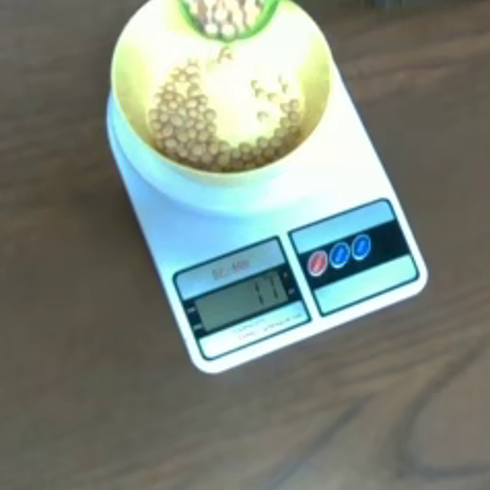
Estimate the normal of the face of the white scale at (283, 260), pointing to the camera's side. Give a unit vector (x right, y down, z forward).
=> x=0.05, y=-0.25, z=-0.97
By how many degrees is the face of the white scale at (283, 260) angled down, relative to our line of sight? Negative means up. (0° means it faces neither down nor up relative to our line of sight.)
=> -13
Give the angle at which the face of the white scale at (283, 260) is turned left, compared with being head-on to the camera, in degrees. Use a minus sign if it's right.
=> -6
